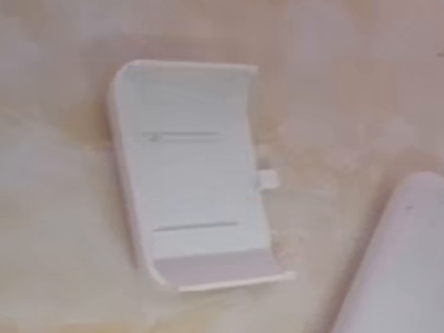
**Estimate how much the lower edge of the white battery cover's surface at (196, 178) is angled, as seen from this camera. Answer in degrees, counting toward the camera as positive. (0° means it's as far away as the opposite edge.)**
13

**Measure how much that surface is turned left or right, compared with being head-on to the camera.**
Right by 19°

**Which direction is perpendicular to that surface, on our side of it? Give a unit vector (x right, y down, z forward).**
x=0.34, y=-0.22, z=-0.92

